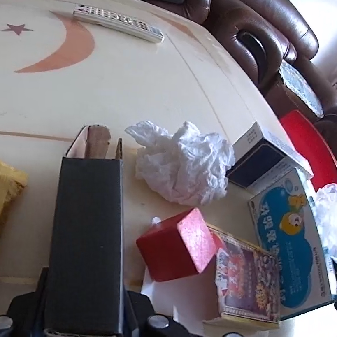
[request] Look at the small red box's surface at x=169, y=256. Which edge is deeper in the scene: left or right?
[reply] left
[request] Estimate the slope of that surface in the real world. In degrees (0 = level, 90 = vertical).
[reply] 76°
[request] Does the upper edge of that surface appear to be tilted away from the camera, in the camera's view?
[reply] no
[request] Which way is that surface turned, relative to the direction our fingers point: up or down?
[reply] down
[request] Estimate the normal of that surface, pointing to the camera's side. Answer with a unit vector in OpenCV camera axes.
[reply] (-0.42, 0.22, -0.88)
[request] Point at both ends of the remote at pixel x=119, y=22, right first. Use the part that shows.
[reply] x=163, y=38 and x=74, y=10
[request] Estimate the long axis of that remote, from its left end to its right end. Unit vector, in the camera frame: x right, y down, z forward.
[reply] (0.85, 0.23, 0.47)
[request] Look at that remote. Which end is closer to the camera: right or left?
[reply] left
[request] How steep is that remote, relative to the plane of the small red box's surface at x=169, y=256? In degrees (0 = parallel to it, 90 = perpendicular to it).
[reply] 46°
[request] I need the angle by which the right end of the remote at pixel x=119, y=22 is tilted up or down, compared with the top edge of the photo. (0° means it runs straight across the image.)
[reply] down by 17°
